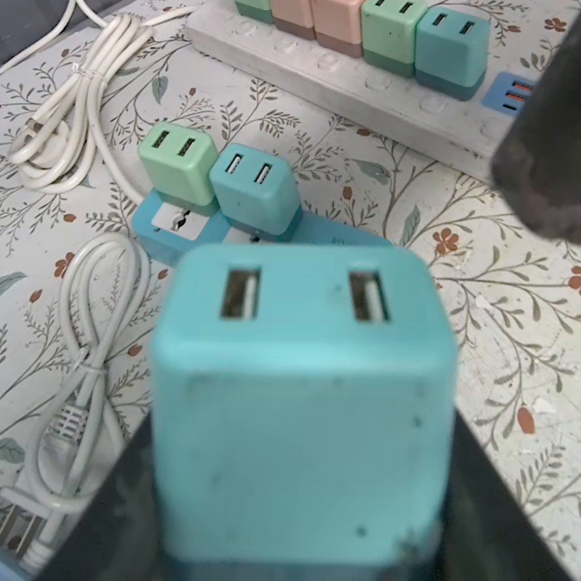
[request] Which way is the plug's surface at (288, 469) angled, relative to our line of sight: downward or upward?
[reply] downward
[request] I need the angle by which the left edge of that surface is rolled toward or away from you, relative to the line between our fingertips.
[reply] 1° away from me
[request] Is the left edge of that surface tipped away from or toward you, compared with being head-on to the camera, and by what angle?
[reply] 2° away from me
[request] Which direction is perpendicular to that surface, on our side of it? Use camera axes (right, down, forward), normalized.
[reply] [-0.03, 0.50, -0.87]
